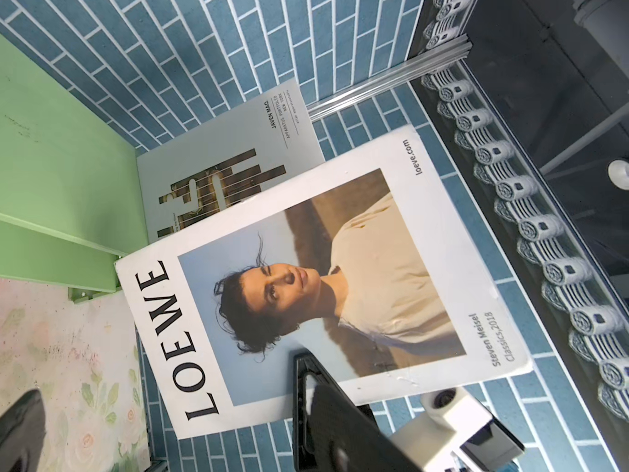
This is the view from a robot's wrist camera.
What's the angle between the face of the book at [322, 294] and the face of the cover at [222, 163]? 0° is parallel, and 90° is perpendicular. 12°
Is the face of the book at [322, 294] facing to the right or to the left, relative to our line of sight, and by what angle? To the right by 7°
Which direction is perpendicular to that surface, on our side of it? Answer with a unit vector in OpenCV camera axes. [0.10, 0.03, -0.99]
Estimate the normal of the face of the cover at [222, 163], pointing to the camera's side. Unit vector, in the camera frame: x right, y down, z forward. [0.05, -0.17, -0.98]
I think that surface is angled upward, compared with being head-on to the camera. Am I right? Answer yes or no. Yes
